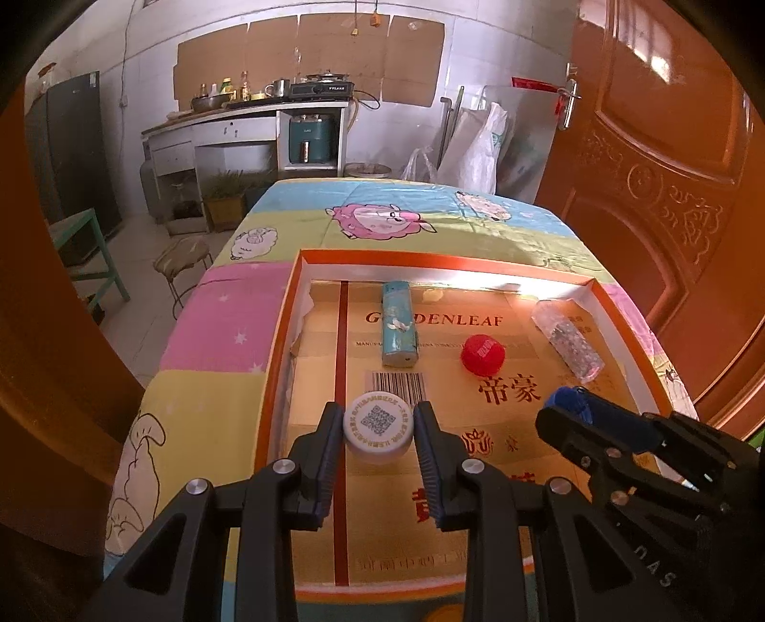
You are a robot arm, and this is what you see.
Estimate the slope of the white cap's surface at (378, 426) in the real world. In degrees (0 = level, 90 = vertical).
9 deg.
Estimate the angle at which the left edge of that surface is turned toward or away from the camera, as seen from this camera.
Toward by 6 deg.
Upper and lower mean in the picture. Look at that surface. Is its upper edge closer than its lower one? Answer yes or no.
No.
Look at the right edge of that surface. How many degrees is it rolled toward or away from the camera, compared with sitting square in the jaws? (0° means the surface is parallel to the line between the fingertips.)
Away by 5 deg.
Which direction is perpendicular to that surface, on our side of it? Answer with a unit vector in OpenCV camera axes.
[0.11, -0.62, -0.78]
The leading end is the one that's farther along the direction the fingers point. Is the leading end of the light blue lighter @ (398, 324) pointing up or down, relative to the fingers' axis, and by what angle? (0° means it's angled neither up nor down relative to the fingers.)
Up by 30 deg.
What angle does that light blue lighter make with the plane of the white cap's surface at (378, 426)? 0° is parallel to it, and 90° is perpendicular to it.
11 deg.
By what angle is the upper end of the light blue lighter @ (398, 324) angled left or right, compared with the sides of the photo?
Left by 3 deg.
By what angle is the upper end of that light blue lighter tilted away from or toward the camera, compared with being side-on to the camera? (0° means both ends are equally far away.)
Away by 48 deg.
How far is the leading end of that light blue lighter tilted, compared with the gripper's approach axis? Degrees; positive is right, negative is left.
1
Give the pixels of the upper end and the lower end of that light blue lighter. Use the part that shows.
(396, 280) and (400, 367)
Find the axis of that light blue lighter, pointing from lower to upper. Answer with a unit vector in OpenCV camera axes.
[0.01, -0.65, 0.76]
